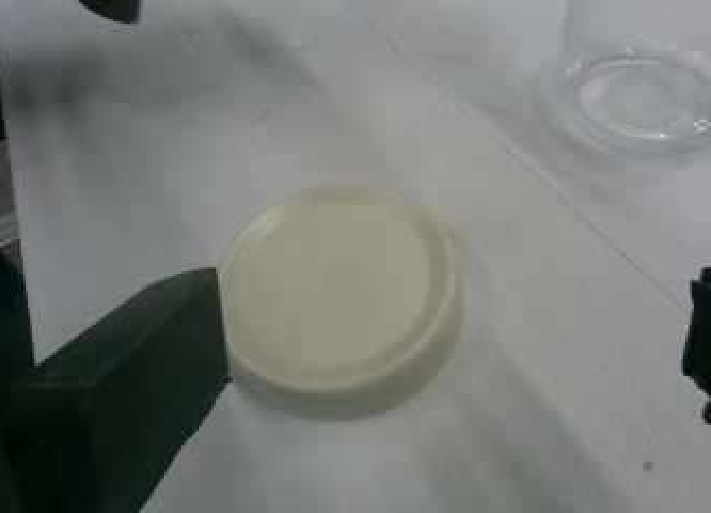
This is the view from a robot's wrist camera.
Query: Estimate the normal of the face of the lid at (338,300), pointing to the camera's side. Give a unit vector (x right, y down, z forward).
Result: [-0.17, -0.57, -0.81]
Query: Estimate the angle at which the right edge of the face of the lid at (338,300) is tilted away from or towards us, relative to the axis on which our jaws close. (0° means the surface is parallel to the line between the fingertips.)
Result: towards us by 5°
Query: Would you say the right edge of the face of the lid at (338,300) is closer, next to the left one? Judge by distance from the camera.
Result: yep
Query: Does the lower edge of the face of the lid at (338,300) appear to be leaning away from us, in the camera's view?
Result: nope
